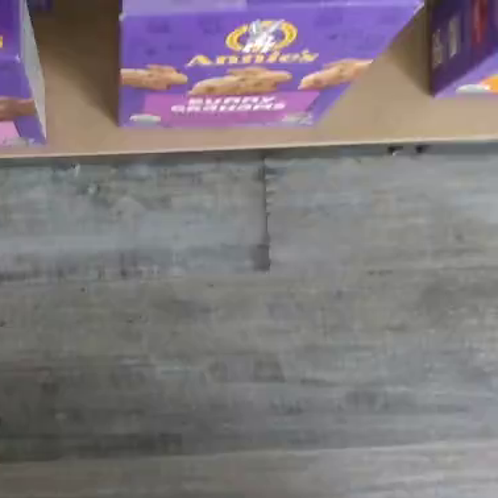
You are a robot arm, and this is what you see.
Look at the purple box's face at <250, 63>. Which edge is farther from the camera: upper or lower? The lower edge
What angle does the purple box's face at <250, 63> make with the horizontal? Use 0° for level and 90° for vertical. 90°
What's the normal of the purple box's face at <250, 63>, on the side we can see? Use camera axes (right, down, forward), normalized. (0.03, 0.99, -0.12)
